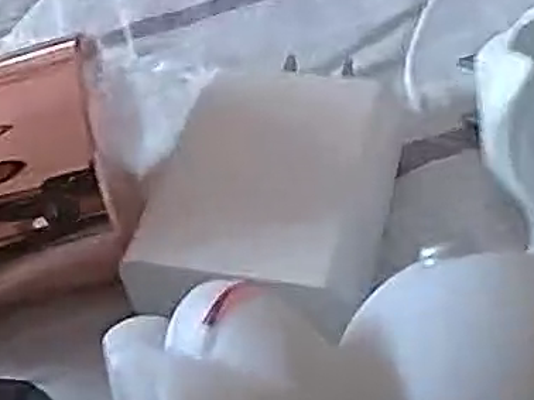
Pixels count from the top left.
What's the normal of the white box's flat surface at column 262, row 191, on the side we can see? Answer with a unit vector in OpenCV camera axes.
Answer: [-0.17, -0.65, -0.74]
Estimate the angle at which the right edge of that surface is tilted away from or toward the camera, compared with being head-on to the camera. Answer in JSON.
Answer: {"direction": "toward", "degrees": 13}
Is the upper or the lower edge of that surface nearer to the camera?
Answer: the lower edge
